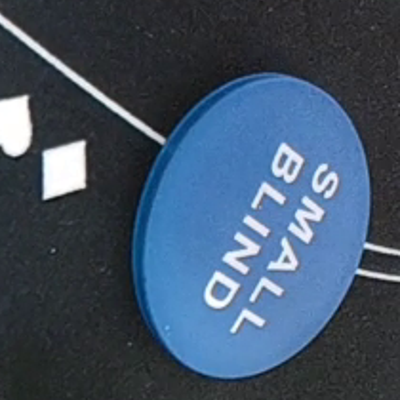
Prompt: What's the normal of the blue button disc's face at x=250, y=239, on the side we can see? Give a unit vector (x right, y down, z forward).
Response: x=0.53, y=0.23, z=-0.82

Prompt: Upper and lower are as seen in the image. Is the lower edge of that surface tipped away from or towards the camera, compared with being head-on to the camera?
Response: Away from the camera.

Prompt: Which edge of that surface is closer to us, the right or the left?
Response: The left edge.

